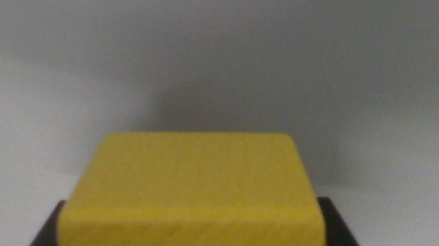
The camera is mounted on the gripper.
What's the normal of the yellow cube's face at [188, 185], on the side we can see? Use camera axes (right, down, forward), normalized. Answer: x=0.02, y=-0.91, z=-0.41
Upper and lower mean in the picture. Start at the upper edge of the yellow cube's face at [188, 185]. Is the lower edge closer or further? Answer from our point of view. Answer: Closer.
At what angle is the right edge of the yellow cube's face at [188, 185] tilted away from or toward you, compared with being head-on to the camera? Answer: 0°.
